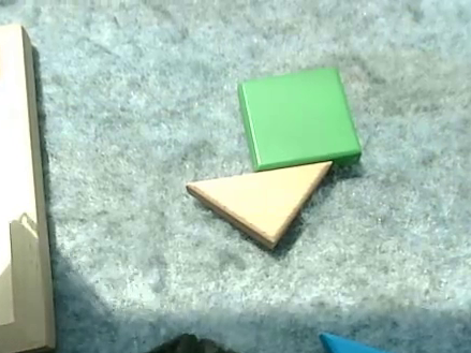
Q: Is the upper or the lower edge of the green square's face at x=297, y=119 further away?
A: upper
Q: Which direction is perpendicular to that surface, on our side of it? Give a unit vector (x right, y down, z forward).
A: (-0.02, -0.45, -0.90)
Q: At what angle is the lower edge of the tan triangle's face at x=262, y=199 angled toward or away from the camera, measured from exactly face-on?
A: 24° toward
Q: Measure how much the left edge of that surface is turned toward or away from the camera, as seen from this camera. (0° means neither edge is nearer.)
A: 3° toward
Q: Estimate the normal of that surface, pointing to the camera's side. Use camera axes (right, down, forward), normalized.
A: (0.00, -0.45, -0.89)
